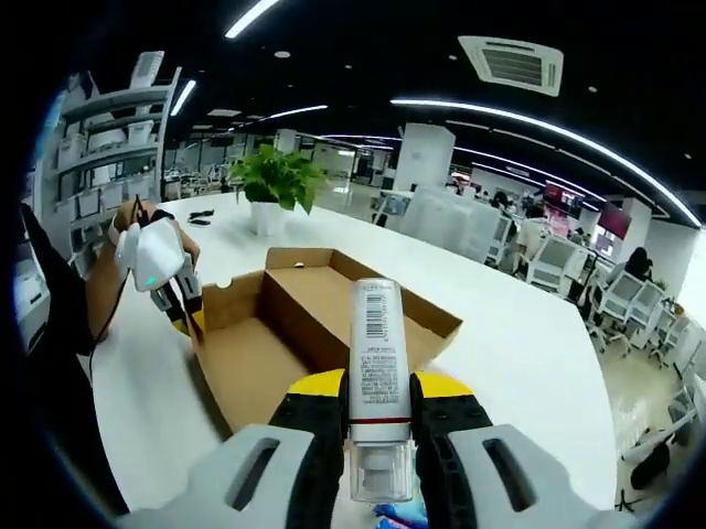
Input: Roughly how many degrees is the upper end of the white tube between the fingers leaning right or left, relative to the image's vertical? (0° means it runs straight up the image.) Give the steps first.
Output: Ends: upper 375,278; lower 386,502
Result: 3° left
